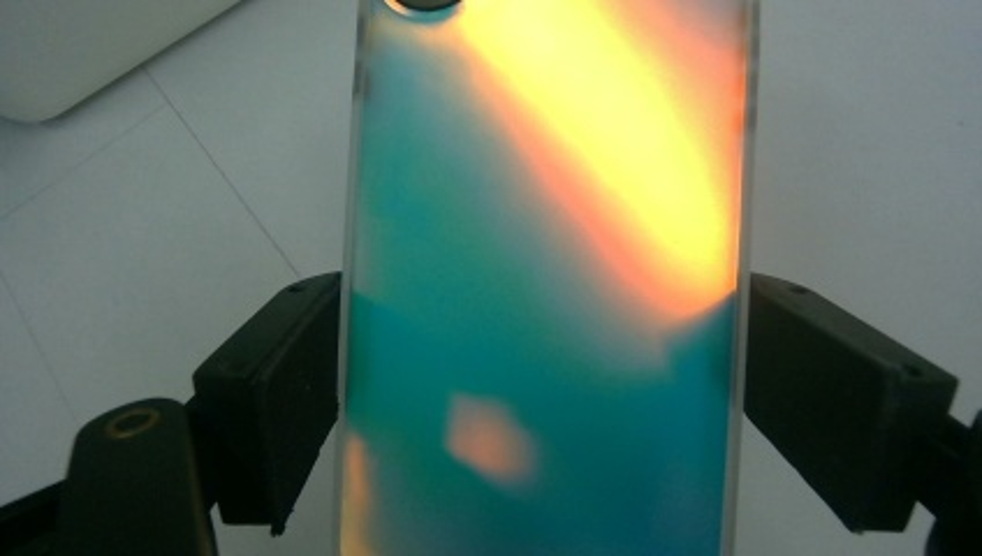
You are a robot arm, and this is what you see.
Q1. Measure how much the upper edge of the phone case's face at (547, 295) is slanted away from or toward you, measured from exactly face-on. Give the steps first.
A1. Normal (right, down, forward): [-0.01, 0.01, -1.00]
Result: 3 degrees toward

